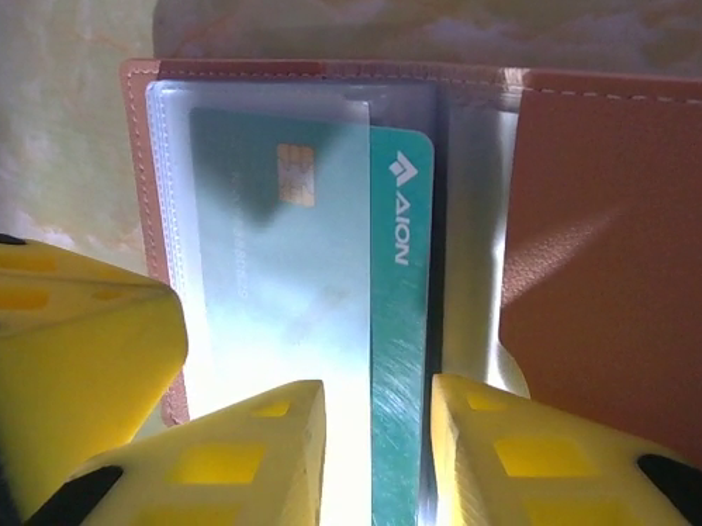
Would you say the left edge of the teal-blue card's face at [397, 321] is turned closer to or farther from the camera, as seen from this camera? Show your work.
Normal (right, down, forward): [-0.52, 0.37, -0.77]
Result: farther
